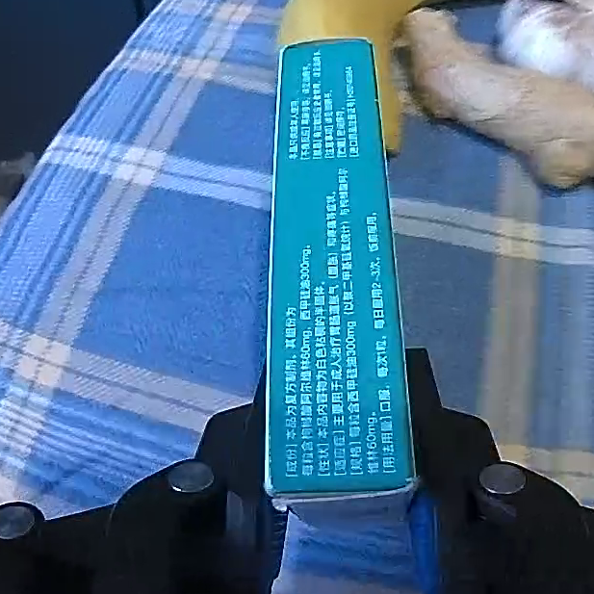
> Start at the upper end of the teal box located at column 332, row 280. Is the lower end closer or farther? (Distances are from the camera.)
closer
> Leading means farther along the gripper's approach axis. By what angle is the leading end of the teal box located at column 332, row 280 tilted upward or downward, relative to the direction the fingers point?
39 deg upward
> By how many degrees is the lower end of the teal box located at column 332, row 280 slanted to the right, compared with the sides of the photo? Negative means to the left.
3
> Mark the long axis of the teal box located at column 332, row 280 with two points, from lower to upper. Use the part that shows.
column 347, row 519 and column 320, row 39
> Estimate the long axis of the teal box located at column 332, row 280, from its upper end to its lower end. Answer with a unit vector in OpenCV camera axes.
x=0.02, y=0.89, z=-0.46
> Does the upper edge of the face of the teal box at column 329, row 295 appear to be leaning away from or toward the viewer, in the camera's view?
away from the viewer
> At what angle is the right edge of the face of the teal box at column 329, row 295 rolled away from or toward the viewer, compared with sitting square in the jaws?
4 deg toward the viewer
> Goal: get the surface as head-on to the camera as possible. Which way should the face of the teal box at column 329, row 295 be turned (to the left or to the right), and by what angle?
turn it 6 deg to the right
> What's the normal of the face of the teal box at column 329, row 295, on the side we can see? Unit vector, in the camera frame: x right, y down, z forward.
x=-0.13, y=-0.46, z=-0.88
